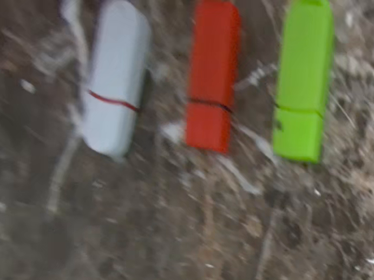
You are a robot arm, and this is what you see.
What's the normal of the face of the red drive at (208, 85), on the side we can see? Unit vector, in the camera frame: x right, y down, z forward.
(-0.57, -0.23, -0.79)

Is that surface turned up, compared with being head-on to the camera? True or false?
true

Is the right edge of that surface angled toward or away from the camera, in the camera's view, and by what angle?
toward by 33 degrees

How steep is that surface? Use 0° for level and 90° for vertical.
3 degrees

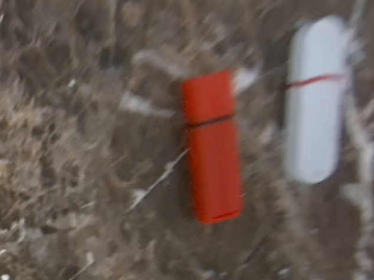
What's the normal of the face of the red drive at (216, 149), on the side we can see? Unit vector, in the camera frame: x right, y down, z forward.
(0.55, 0.05, -0.83)

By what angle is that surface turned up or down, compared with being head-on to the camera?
down by 5 degrees

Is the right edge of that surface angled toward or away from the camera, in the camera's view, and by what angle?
away by 37 degrees

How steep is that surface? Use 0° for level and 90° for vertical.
3 degrees

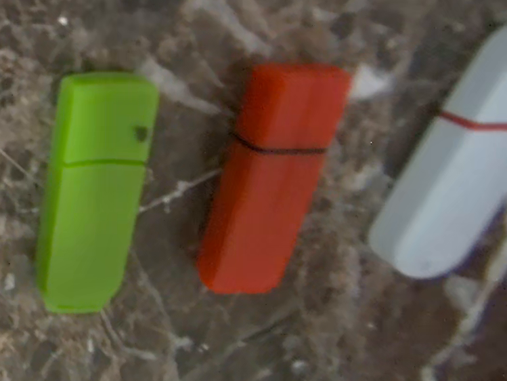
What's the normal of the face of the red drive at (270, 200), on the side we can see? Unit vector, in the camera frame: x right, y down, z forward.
(0.55, 0.52, -0.65)

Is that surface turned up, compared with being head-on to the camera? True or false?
false

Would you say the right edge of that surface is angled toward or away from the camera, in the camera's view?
away

